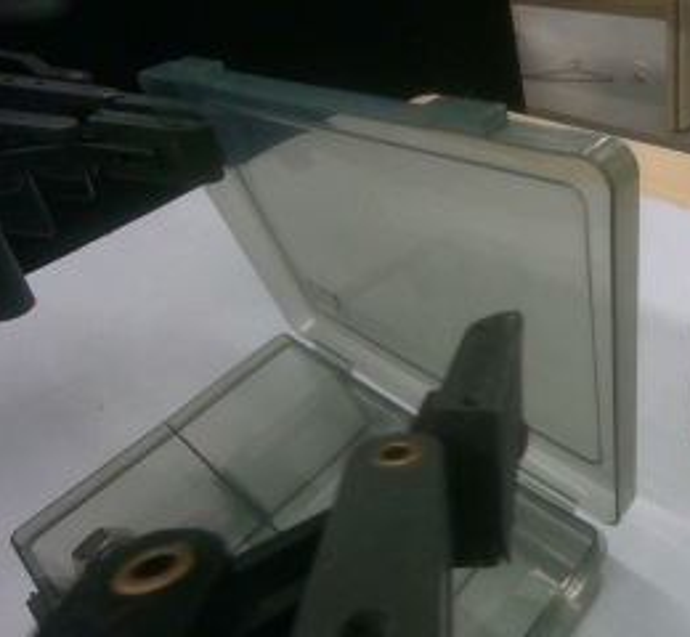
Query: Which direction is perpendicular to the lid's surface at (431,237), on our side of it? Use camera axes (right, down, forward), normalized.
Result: (-0.75, 0.57, -0.33)
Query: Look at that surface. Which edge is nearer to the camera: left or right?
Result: Right
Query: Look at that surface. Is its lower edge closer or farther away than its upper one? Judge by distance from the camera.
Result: Farther away
